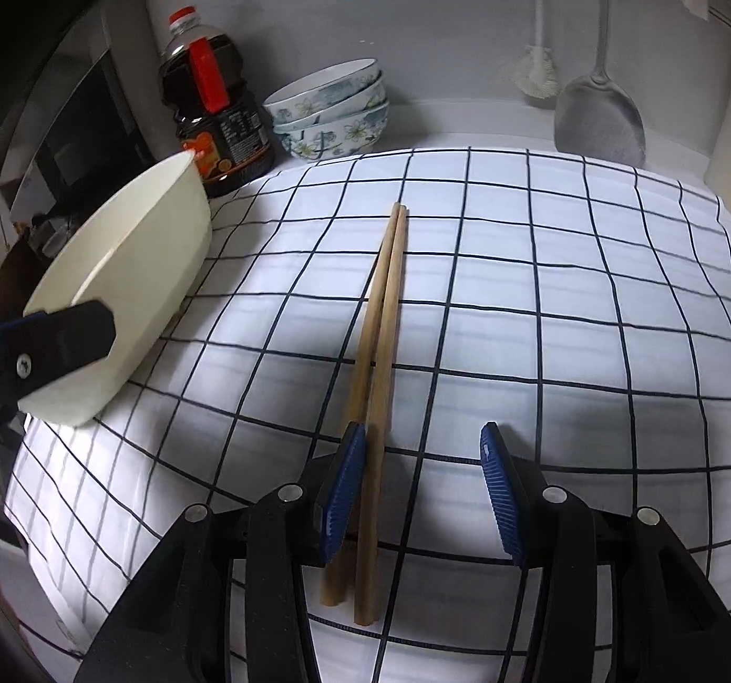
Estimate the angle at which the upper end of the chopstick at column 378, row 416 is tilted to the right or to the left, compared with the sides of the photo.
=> 6° to the right
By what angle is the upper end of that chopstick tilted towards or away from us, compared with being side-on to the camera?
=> 32° away from us
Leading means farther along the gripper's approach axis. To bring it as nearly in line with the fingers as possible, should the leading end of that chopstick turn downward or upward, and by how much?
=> turn it 44° downward
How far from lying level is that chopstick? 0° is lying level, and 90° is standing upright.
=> 0°
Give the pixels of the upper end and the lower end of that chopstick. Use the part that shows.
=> column 405, row 206 and column 363, row 625
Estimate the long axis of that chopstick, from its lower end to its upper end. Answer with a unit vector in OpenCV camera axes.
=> (0.13, -0.83, 0.54)
